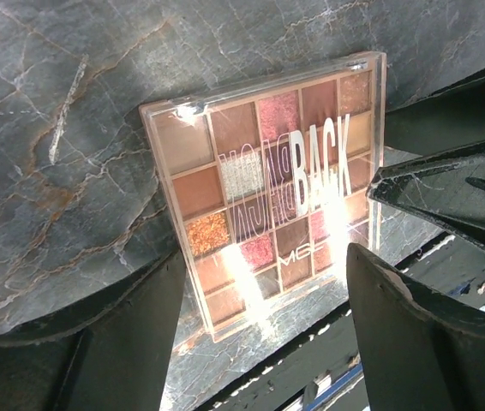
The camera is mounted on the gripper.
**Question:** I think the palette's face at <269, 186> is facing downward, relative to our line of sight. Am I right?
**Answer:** yes

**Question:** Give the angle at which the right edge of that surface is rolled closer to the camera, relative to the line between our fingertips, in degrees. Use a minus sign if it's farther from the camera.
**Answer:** -30

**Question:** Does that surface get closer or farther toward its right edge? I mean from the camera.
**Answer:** farther

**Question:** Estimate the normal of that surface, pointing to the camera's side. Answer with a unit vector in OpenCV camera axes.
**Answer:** x=0.45, y=0.39, z=-0.81

